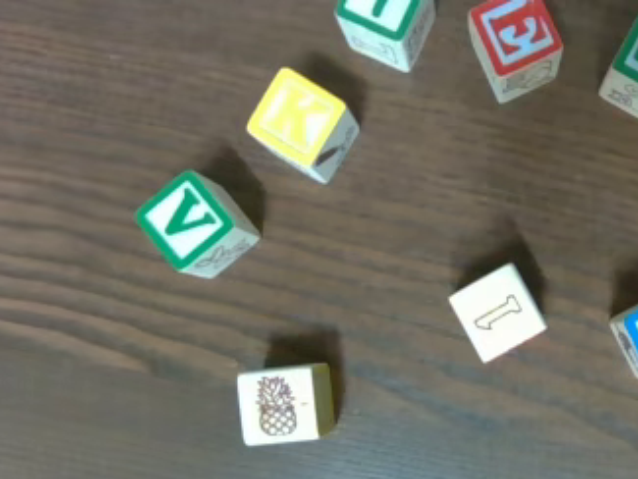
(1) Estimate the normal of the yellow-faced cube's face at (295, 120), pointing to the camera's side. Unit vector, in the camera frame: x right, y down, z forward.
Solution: [-0.25, -0.14, -0.96]
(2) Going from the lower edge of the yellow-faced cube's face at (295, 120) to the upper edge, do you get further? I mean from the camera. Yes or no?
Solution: Yes
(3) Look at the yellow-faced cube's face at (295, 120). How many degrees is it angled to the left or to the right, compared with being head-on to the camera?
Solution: 17 degrees left
